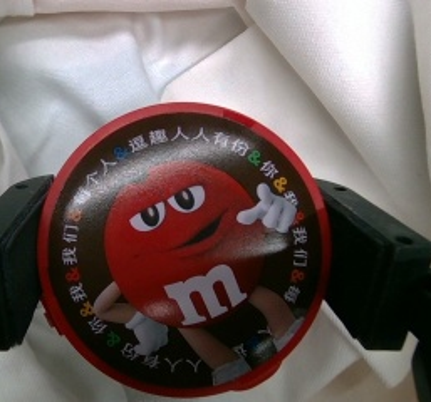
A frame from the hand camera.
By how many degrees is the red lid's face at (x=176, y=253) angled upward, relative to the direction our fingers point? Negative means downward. 18
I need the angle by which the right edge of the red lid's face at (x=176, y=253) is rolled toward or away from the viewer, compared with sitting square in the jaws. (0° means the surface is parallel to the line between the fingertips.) 1° away.
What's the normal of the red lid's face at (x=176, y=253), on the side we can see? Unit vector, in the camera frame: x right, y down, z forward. [0.18, -0.01, -0.98]
